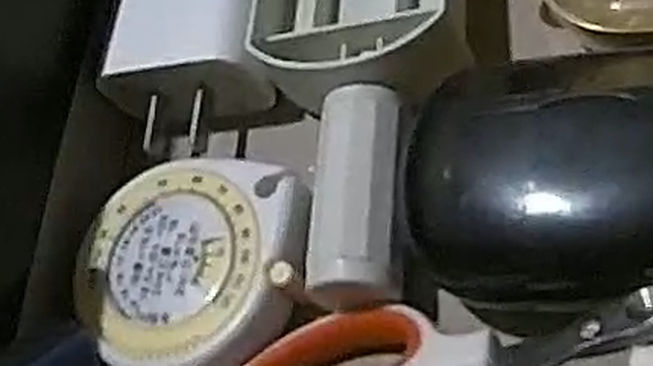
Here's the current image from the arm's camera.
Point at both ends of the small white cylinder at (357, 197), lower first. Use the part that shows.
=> (351, 312) and (365, 83)
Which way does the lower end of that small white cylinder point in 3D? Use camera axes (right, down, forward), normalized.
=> [-0.07, 0.91, -0.40]
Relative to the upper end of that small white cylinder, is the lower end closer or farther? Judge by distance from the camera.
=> Closer
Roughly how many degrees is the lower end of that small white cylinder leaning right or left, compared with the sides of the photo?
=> 4° left
